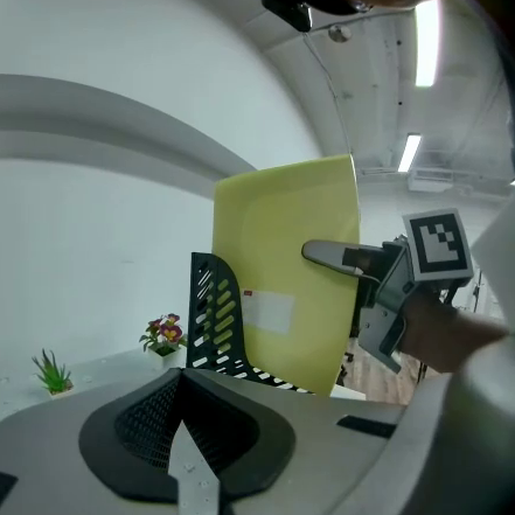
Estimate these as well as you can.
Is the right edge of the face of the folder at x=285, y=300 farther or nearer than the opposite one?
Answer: Nearer.
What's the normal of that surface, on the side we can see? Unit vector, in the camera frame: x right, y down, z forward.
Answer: (-0.36, -0.12, -0.92)
